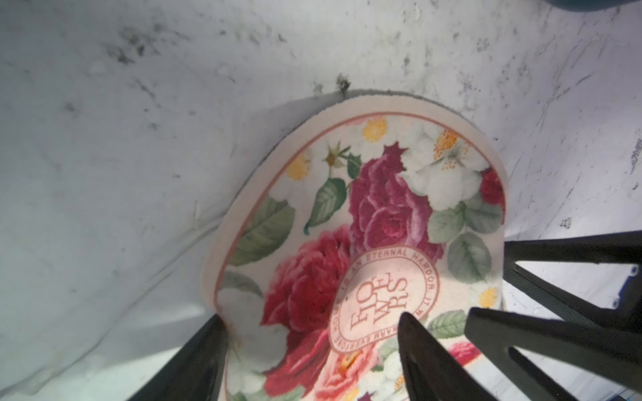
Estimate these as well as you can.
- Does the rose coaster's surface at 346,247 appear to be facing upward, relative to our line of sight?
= no
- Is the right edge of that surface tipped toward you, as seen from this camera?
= no
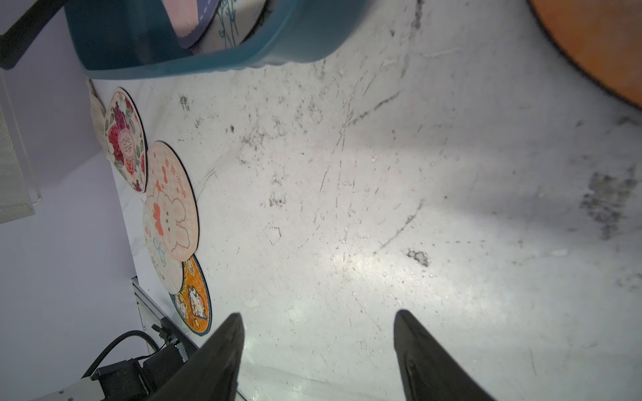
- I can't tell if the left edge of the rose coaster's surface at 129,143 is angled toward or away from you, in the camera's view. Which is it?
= away
